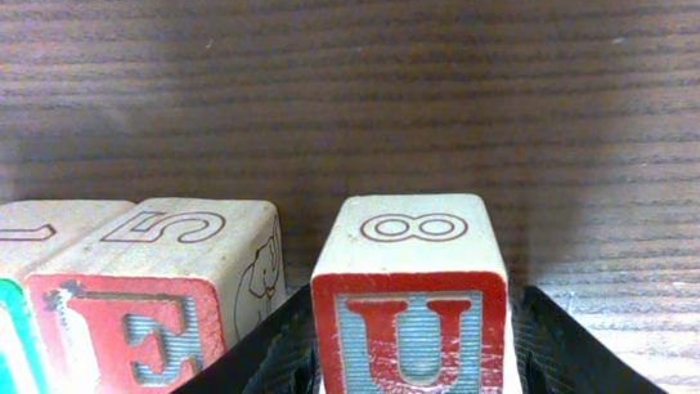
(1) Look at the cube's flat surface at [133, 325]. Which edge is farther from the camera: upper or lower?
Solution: the lower edge
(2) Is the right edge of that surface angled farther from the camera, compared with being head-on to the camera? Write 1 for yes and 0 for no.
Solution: 0
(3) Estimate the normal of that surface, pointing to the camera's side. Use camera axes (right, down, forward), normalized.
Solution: (-0.16, 0.39, -0.91)
